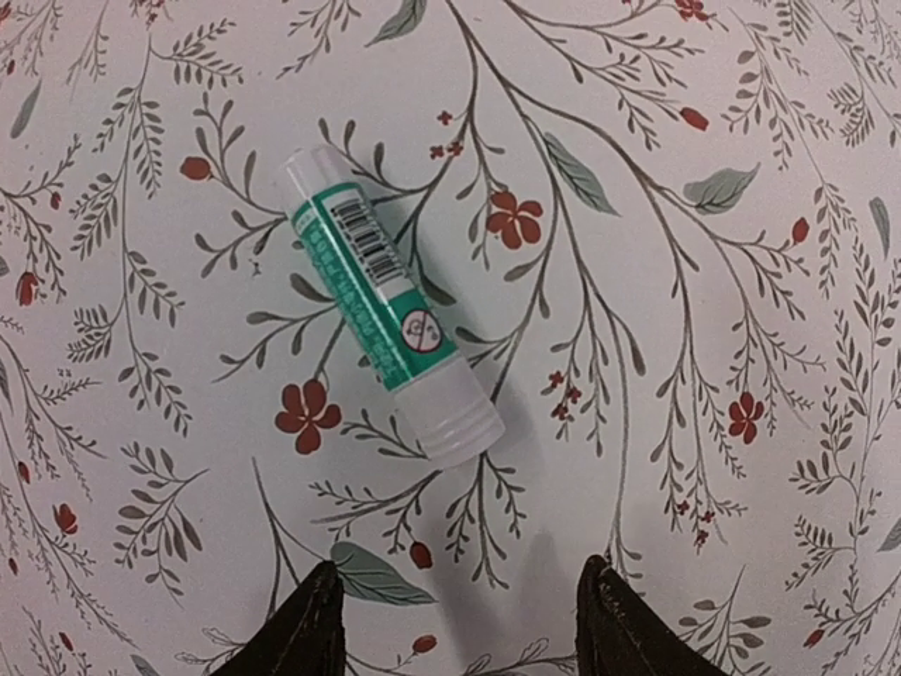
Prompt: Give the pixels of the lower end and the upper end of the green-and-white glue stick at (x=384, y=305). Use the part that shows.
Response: (x=476, y=455) and (x=295, y=154)

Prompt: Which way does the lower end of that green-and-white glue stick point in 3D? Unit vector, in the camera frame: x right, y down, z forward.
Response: (0.52, 0.85, 0.06)

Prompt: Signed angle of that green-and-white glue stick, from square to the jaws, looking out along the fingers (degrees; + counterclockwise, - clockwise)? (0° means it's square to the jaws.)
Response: 31

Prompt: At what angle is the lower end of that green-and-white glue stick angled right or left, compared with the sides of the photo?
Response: right by 31°

